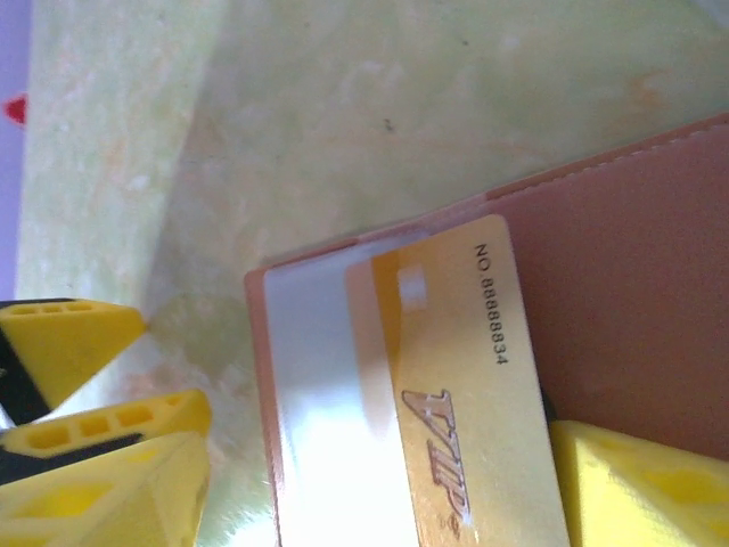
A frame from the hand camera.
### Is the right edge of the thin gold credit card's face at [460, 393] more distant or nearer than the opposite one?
Nearer.

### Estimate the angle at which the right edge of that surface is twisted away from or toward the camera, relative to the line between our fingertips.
Toward by 47 degrees.

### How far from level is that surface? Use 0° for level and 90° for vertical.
6 degrees.

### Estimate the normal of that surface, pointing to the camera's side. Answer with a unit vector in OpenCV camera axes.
[-0.74, 0.02, -0.67]

